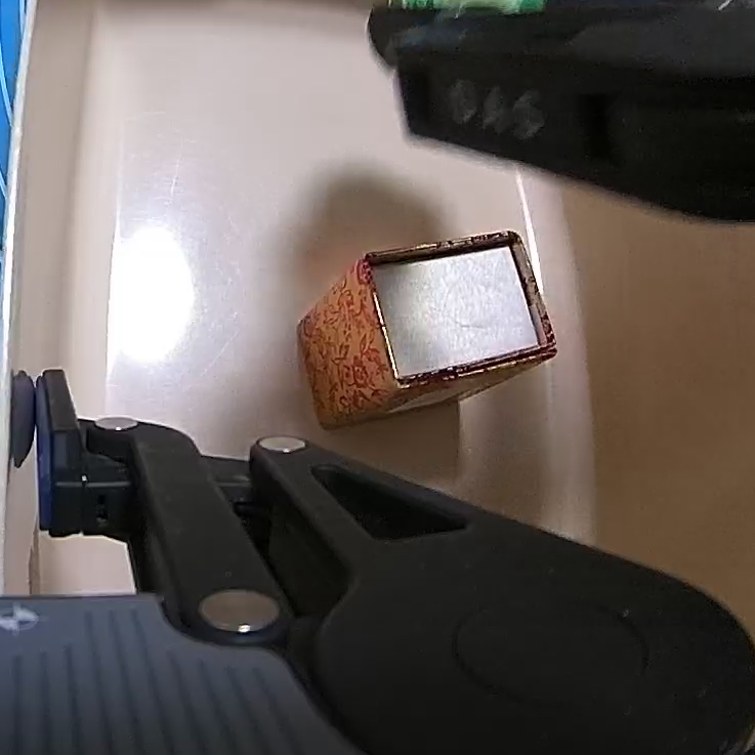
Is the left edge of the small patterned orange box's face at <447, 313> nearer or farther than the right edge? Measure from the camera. Nearer.
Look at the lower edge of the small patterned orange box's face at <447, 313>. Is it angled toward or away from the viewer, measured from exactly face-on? Toward.
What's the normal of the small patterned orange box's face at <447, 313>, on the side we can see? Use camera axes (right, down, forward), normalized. x=0.36, y=-0.23, z=-0.90
